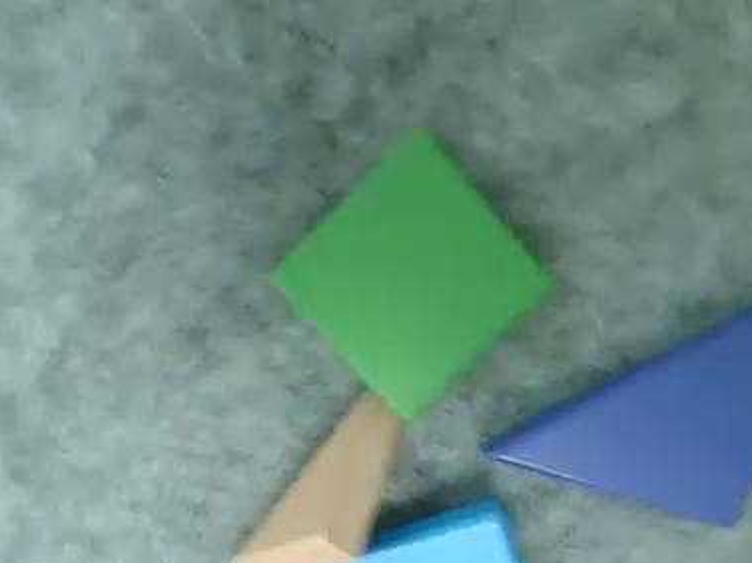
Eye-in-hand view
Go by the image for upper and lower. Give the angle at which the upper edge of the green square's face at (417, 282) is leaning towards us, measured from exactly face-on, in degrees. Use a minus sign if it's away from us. 11
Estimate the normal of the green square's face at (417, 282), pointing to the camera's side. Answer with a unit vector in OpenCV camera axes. [0.01, 0.18, -0.98]
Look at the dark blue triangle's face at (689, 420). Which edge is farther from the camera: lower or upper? Lower
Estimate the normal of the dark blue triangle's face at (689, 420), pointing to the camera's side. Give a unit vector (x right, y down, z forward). [0.01, 0.16, -0.99]
